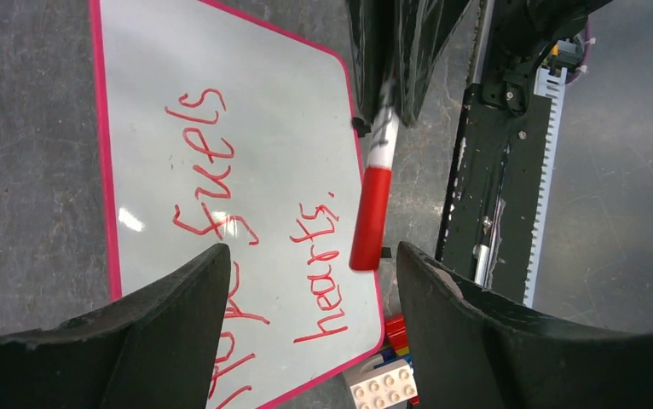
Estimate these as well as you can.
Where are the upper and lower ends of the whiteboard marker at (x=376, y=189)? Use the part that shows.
(x=389, y=104) and (x=362, y=271)
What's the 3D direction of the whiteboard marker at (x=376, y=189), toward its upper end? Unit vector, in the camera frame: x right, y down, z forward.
(0.16, -0.99, 0.00)
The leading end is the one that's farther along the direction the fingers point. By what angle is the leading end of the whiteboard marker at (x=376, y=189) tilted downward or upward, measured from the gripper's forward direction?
40 degrees up
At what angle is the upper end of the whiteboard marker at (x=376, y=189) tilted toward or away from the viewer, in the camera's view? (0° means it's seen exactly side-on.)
4 degrees away
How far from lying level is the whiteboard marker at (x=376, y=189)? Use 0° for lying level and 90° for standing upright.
8 degrees
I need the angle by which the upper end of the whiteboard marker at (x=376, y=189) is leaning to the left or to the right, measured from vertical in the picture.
9 degrees right
